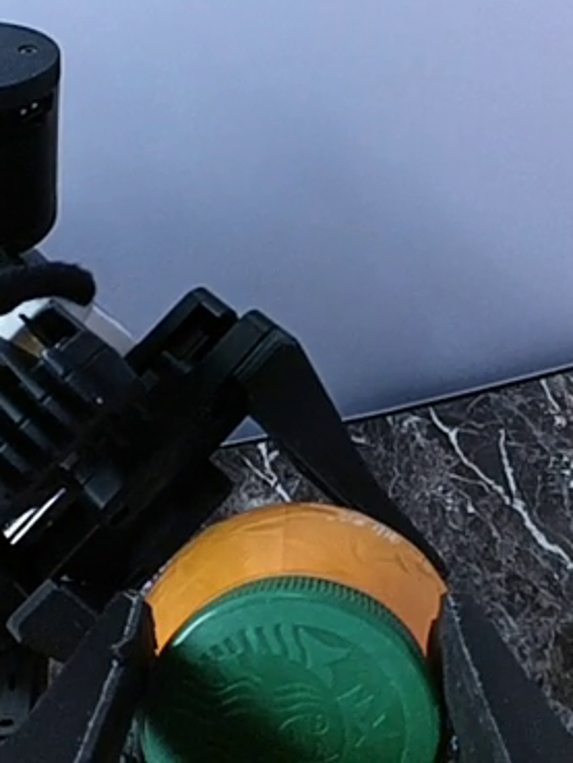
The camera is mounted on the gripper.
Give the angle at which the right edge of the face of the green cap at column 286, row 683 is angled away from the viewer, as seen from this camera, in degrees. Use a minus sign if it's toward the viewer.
-6
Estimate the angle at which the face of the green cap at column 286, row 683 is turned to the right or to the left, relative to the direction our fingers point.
left by 6 degrees
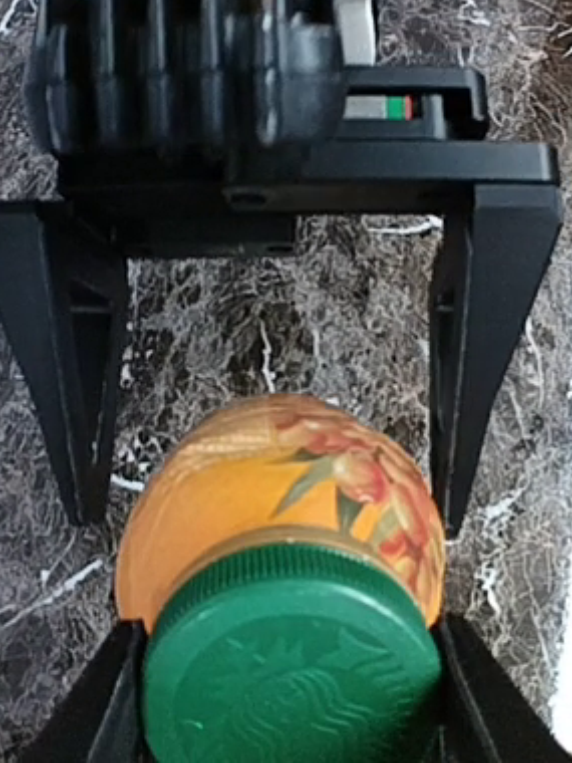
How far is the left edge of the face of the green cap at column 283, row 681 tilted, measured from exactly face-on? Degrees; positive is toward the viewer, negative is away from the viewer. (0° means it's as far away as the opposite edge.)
3
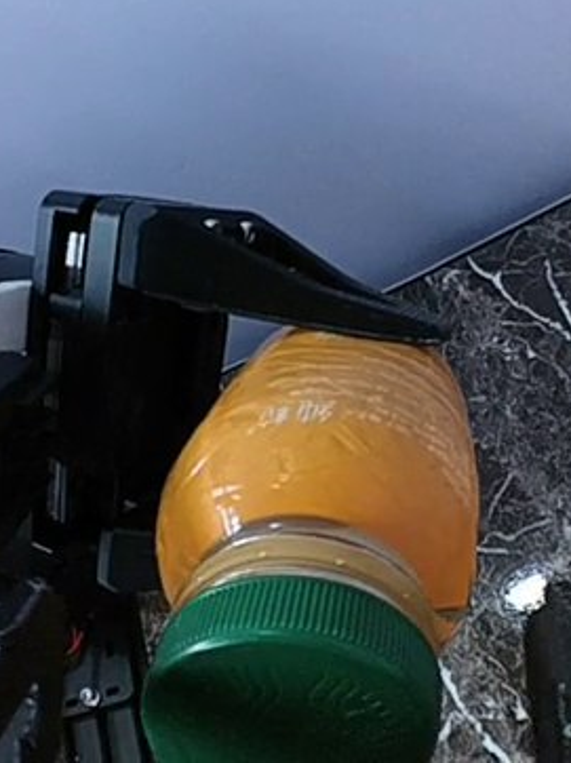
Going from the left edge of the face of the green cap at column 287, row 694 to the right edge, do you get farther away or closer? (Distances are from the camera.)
closer
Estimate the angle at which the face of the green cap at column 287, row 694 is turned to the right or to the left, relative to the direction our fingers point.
left by 5 degrees
